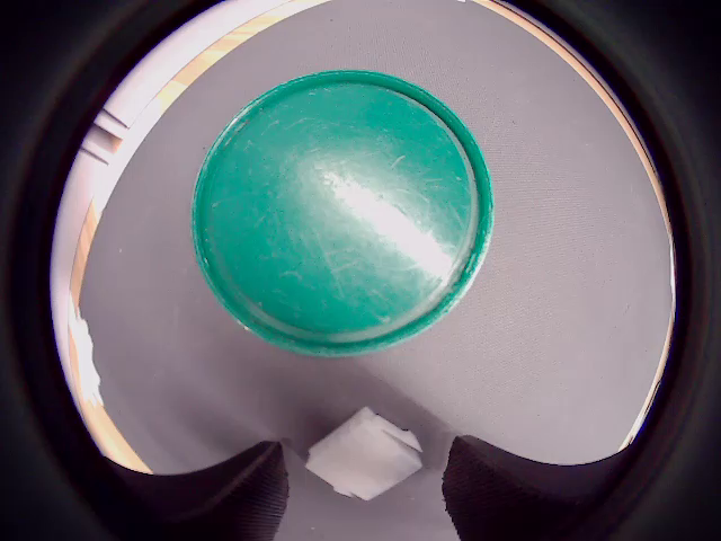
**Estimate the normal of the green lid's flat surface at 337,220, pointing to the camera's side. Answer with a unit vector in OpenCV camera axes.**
[0.02, -0.06, -1.00]

